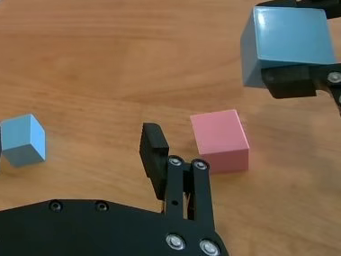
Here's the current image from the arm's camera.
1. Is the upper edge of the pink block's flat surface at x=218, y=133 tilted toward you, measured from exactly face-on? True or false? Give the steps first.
Normal (right, down, forward): [-0.14, -0.50, -0.85]
Result: False
